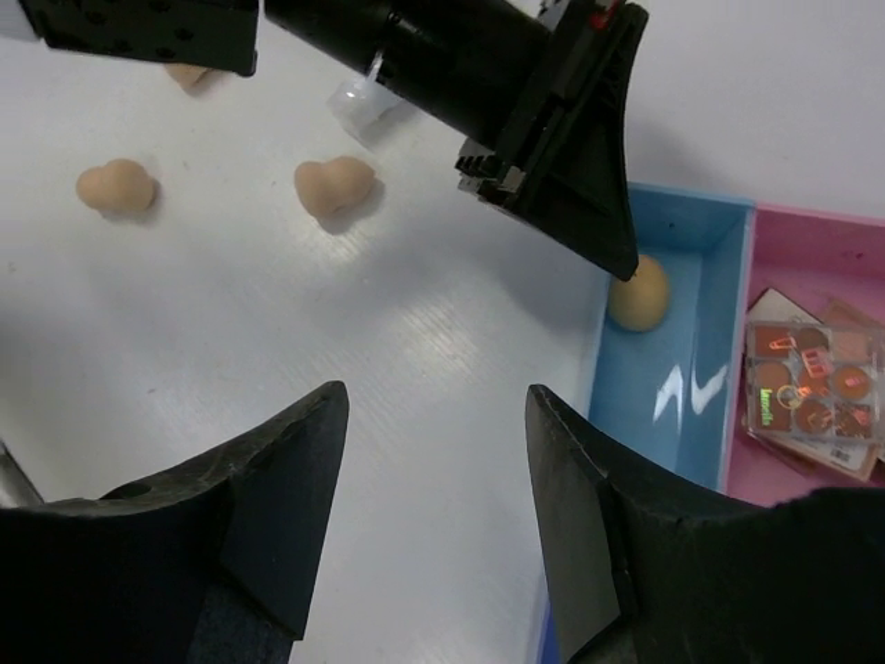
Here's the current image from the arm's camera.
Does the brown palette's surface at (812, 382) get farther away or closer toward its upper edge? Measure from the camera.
farther away
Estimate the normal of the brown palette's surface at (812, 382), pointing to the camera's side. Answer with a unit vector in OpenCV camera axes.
(-0.15, -0.23, -0.96)
